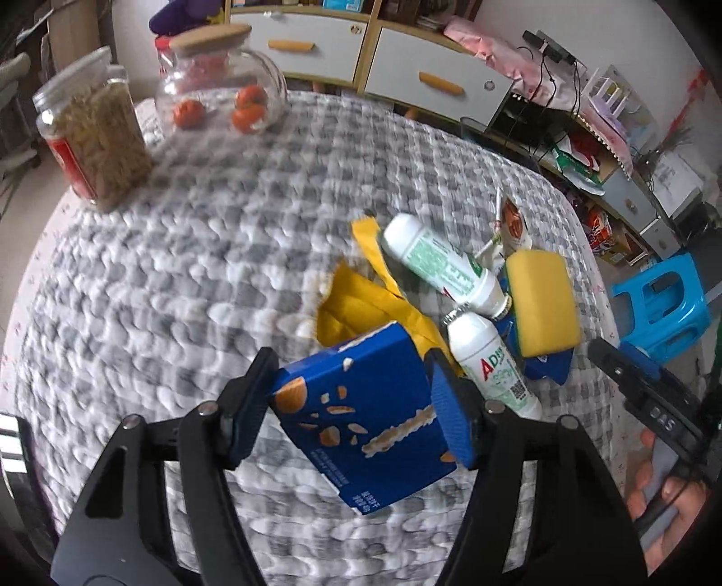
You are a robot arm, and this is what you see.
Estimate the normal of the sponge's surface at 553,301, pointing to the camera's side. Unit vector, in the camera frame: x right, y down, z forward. x=0.18, y=-0.34, z=-0.92
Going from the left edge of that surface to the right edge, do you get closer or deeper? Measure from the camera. Deeper
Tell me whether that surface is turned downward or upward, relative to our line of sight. Up
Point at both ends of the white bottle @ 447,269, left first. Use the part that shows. 387,226 and 505,315
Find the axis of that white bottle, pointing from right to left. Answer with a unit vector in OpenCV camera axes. x=-0.81, y=-0.58, z=0.04
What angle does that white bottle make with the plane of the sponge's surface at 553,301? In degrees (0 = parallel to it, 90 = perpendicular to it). 1°
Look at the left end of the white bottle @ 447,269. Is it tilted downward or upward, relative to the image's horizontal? Up
